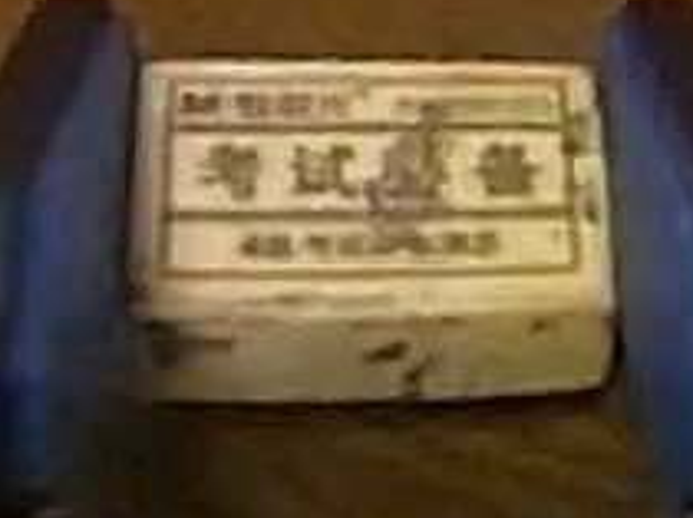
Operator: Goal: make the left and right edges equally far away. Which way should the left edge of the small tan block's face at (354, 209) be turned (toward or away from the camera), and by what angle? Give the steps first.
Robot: Normal (right, down, forward): x=0.05, y=-0.56, z=-0.83
Result: turn it 4 degrees away from the camera
